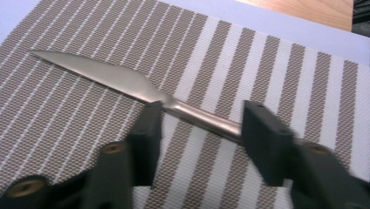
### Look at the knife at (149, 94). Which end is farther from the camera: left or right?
left

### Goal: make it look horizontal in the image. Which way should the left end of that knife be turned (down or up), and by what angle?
turn it 24 degrees down

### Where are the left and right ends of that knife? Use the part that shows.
(33, 42) and (243, 137)

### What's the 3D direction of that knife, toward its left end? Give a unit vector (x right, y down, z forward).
(-0.91, -0.41, 0.11)

